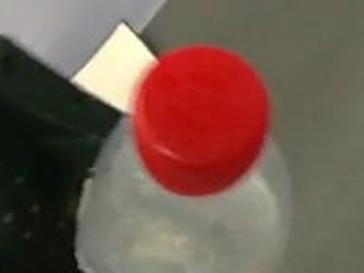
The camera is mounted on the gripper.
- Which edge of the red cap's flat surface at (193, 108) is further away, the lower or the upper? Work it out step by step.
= Normal (right, down, forward): [-0.02, -0.36, -0.93]
Result: the upper edge
